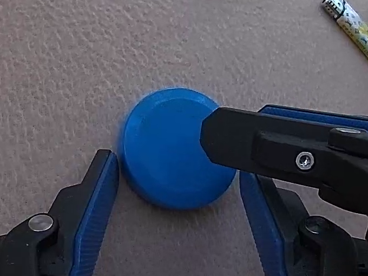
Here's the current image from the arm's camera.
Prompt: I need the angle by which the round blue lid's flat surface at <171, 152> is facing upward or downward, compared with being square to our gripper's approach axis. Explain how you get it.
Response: Normal (right, down, forward): (0.30, -0.16, -0.94)
Fingers: (-0.03, -0.45, 0.89)
Result: 36° upward

